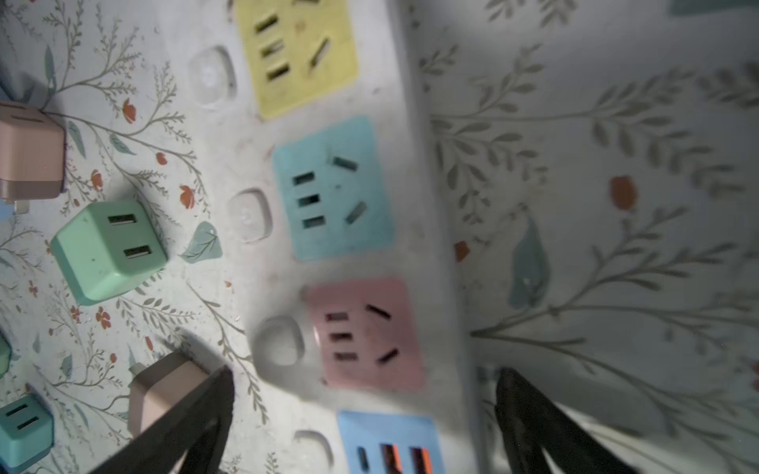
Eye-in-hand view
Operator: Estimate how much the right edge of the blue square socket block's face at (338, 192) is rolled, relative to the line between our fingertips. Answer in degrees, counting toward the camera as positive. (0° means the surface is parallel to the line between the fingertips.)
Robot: 21
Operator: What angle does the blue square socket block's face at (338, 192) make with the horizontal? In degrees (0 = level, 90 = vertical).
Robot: 0°.
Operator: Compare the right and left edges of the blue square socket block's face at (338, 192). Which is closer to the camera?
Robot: Right.
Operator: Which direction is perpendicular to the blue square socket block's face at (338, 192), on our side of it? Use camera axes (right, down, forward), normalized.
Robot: (-0.29, 0.20, -0.94)
